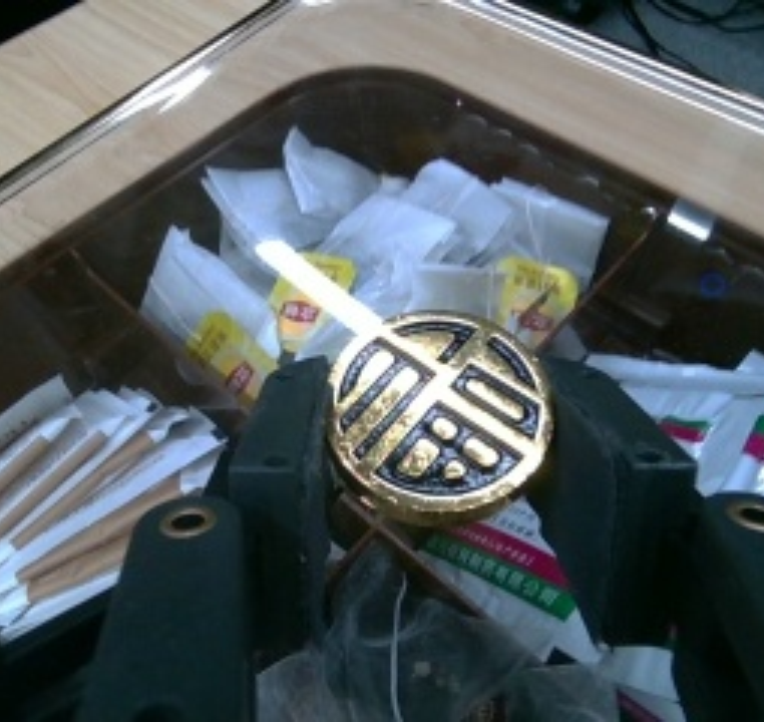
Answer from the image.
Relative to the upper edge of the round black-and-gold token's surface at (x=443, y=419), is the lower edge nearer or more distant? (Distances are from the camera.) Nearer.
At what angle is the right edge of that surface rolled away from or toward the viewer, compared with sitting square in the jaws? 6° toward.
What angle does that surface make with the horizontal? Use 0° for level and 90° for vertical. 3°.
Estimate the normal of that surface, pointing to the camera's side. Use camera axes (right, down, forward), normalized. (-0.09, -0.54, -0.84)
